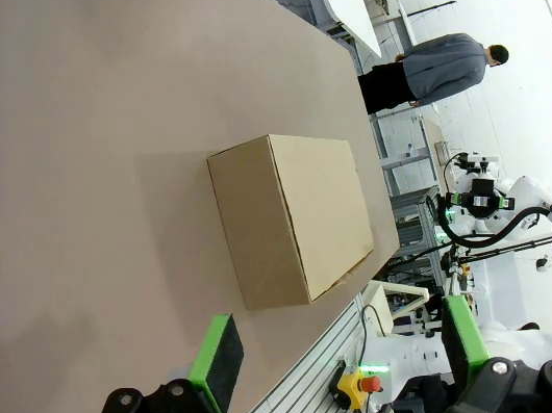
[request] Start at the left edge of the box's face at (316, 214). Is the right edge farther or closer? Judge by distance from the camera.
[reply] farther
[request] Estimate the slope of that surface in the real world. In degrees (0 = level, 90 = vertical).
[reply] 2 degrees
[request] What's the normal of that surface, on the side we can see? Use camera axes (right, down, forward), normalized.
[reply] [0.83, -0.18, -0.53]
